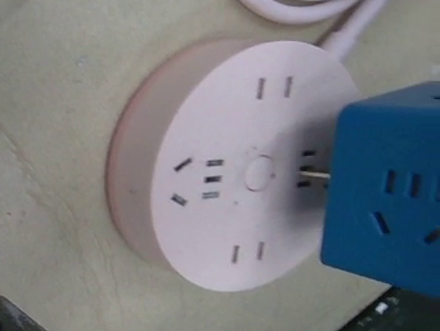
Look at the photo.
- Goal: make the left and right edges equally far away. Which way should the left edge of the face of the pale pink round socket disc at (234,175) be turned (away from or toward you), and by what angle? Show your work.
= Normal (right, down, forward): [0.68, 0.20, -0.70]
Result: Turn it 45° away from me
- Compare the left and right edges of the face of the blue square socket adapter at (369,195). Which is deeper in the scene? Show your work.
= Normal (right, down, forward): [-0.64, 0.12, -0.76]
Result: Left
